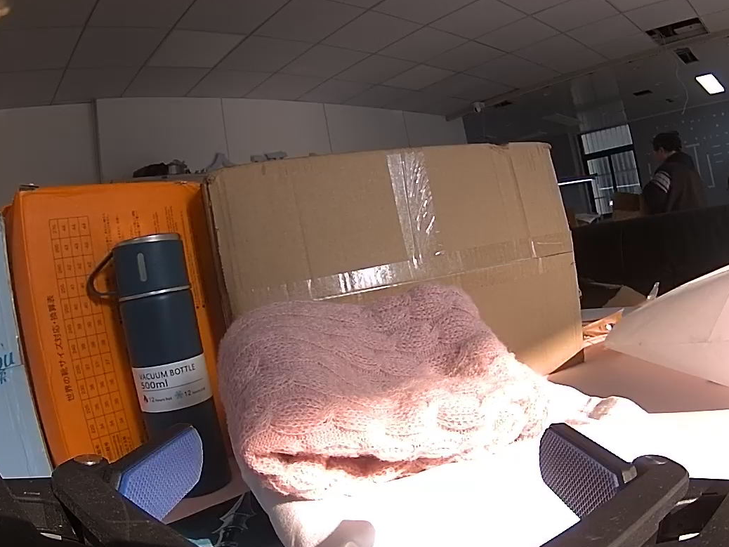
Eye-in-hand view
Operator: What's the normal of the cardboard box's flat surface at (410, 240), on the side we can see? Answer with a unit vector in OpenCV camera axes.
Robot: (0.35, -0.10, -0.93)
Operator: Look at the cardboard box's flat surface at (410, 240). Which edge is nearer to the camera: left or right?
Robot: Left.
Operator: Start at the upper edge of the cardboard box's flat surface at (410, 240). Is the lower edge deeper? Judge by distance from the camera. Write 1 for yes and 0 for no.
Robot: 0
